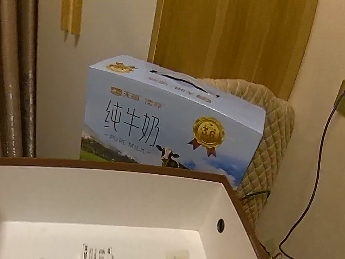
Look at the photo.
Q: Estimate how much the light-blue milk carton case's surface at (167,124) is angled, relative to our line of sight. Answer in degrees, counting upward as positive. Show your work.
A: Normal (right, down, forward): x=-0.30, y=0.31, z=-0.90
Result: -18
